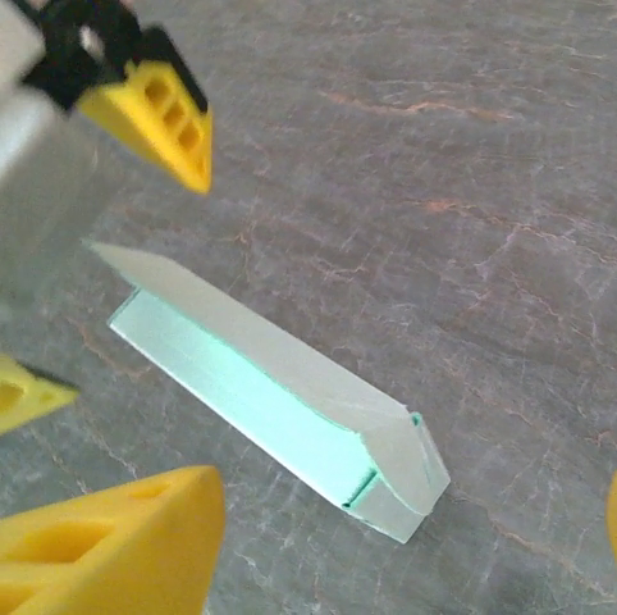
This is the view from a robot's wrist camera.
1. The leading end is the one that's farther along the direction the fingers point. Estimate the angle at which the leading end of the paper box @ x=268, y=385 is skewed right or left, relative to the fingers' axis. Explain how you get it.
Ends: left x=89, y=248; right x=432, y=508
Axis, right to left (right, down, forward): [-0.70, -0.45, 0.56]
Fingers: [0.19, -0.44, 0.88]
Result: Left by 55 degrees.
